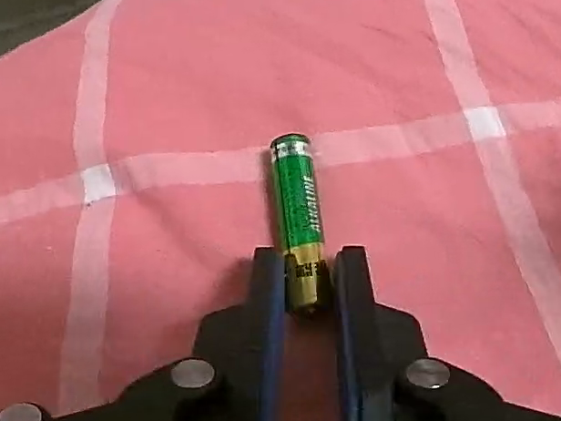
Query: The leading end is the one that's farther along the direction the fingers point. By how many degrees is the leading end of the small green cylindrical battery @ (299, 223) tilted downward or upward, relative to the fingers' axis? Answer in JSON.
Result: {"direction": "up", "degrees": 37}
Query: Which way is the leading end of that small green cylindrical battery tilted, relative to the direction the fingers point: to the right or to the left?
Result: Left.
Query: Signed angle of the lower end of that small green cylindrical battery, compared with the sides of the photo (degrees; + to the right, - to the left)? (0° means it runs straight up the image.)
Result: 8
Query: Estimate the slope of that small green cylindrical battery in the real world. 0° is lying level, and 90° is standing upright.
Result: 4°.
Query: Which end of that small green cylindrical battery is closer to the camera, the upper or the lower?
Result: Lower.
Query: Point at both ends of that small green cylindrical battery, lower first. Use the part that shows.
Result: (311, 312) and (287, 134)
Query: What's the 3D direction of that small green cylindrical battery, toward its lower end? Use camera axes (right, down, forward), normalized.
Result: [0.10, 0.87, -0.48]
